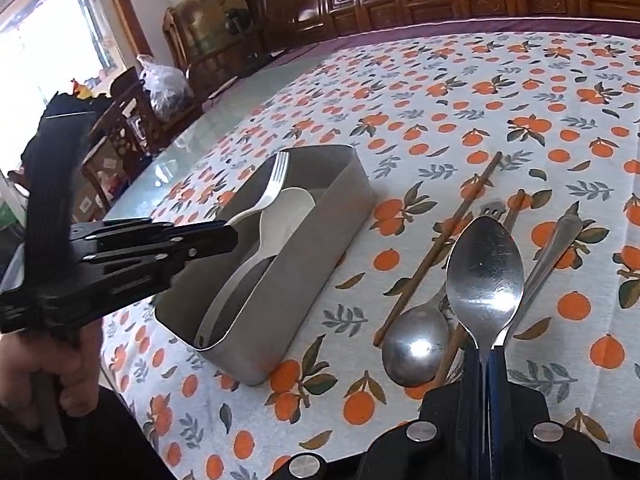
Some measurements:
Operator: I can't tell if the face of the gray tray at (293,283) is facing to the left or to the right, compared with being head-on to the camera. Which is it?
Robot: right
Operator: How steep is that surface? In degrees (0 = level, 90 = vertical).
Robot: 88°
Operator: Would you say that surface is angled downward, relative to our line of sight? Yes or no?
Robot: yes
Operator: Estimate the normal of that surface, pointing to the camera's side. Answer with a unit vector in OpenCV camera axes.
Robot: (0.73, 0.14, -0.67)
